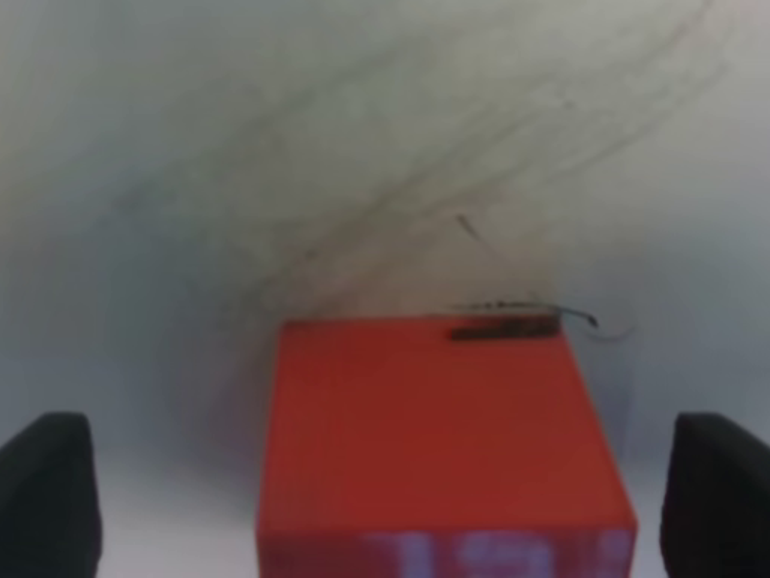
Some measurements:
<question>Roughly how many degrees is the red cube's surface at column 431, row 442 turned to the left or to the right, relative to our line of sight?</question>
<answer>2 degrees right</answer>
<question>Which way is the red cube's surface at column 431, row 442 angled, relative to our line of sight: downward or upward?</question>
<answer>Up</answer>
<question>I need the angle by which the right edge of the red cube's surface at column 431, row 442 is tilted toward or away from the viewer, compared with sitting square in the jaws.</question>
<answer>1 degree toward</answer>
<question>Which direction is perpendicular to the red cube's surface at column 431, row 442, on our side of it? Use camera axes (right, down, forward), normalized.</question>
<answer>(-0.01, -0.86, -0.51)</answer>
